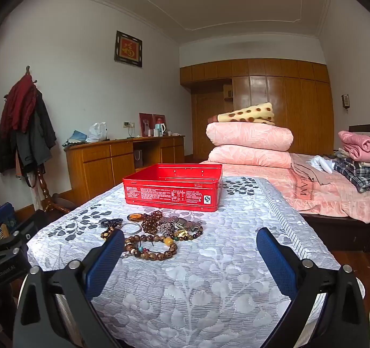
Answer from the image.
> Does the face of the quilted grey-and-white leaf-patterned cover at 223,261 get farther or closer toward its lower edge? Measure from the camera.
Closer.
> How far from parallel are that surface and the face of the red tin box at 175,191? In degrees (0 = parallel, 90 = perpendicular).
90°.
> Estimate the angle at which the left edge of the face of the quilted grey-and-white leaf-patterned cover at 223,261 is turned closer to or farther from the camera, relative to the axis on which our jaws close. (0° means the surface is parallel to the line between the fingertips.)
Farther by 3°.
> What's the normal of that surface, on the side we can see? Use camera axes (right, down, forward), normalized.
[-0.06, -0.98, -0.21]
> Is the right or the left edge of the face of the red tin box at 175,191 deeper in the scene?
Left.
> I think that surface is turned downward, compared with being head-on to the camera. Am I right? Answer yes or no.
Yes.
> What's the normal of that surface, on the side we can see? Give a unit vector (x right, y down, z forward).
[-0.27, 0.22, -0.94]
